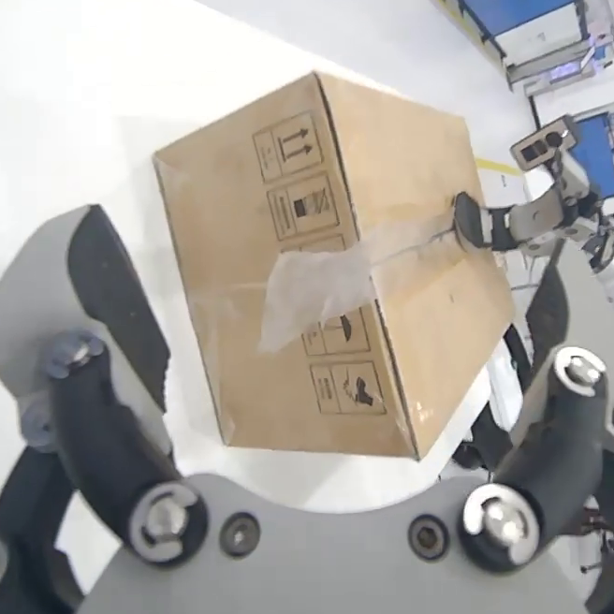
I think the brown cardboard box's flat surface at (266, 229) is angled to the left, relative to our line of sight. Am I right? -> Yes
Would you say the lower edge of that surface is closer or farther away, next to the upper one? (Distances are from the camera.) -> Farther away
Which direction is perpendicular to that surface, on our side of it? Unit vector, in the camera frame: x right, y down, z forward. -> (-0.55, 0.26, -0.79)
